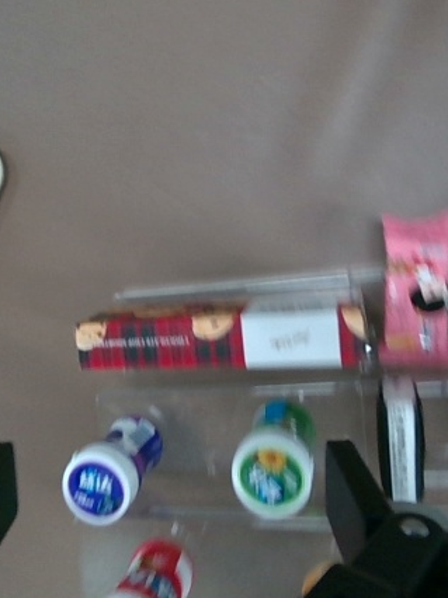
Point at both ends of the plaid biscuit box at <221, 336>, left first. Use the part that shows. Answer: <76, 344> and <366, 328>
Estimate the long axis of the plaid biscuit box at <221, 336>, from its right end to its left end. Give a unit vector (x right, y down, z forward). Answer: [-0.97, 0.07, 0.24]
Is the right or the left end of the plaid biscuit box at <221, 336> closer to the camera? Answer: Right.
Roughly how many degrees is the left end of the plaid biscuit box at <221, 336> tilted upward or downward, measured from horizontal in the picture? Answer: Down by 3°.
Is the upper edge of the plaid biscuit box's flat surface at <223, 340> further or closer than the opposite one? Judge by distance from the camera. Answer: Closer.
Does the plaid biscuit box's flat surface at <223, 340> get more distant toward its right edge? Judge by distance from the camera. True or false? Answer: False.
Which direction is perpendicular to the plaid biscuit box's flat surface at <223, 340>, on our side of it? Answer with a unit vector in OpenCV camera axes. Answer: [-0.22, 0.15, -0.96]
